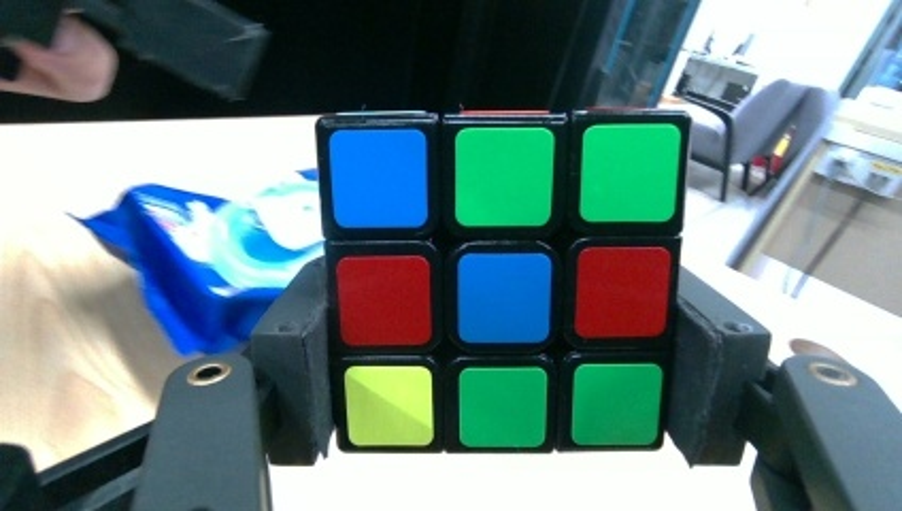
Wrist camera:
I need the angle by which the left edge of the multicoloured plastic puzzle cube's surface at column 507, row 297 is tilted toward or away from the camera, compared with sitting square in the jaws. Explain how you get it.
Normal (right, down, forward): [0.00, 0.20, -0.98]
Line between the fingertips: [1.00, 0.01, 0.01]
Result: 0°
